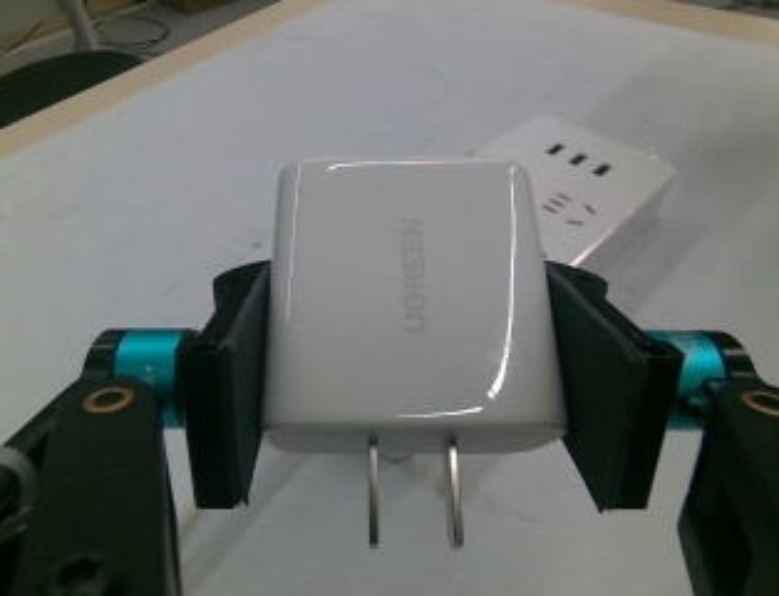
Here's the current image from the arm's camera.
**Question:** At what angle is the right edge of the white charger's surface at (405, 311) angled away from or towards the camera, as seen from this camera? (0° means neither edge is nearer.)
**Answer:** Away by 4°

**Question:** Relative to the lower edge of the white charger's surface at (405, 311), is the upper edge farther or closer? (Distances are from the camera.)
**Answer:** Farther

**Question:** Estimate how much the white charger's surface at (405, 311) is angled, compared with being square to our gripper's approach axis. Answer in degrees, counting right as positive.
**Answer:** -2

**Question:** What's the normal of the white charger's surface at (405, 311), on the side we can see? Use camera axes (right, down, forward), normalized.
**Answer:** (0.04, -0.42, -0.91)

